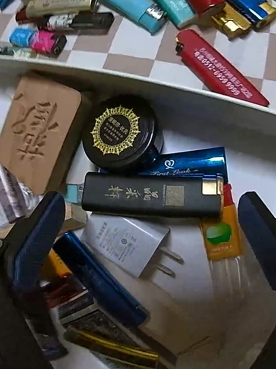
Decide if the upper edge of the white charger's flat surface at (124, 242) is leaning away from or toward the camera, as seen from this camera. Toward
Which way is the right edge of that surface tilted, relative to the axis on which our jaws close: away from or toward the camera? Toward
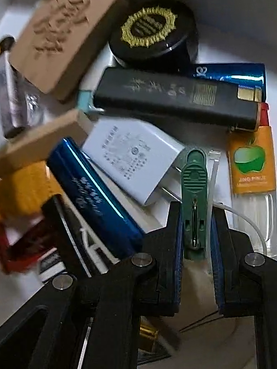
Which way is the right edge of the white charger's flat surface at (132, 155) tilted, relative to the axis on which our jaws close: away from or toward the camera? Toward
